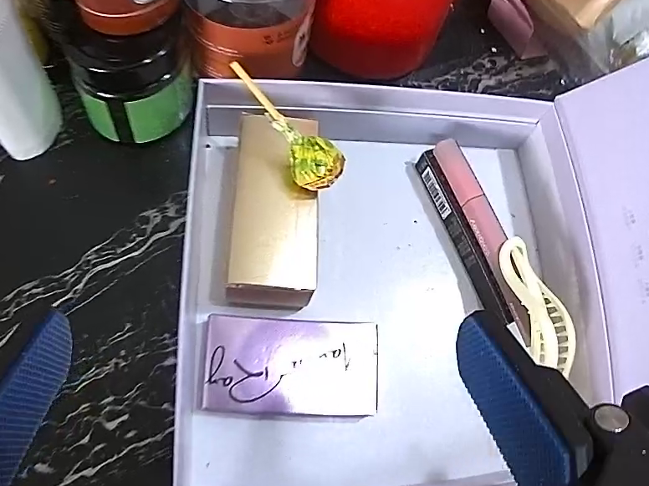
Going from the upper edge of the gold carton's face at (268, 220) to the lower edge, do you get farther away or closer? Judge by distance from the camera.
Closer
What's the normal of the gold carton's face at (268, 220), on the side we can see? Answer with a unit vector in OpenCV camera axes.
x=0.17, y=-0.34, z=-0.92
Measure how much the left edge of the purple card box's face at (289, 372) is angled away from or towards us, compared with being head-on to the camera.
8° towards
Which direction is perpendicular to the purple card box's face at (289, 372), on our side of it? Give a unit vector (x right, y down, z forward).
x=0.20, y=-0.30, z=-0.93
